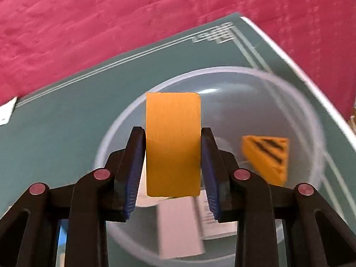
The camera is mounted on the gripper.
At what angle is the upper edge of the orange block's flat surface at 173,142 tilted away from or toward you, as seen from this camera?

Toward by 5°.

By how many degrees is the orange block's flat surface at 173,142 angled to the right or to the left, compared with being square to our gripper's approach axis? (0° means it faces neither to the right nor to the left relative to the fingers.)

Left by 2°.

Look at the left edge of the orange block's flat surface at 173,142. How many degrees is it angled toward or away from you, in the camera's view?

Away by 1°.

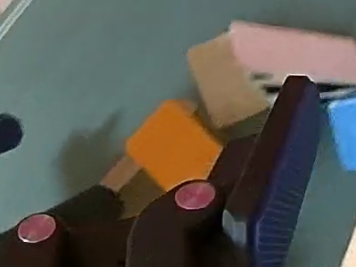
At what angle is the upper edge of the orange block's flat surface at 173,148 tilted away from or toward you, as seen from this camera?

Away by 4°.

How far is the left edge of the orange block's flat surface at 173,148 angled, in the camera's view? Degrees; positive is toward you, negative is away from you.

-12

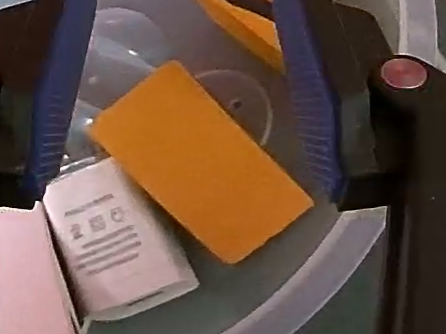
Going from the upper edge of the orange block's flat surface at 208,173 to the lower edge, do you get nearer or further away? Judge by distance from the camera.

Further away.

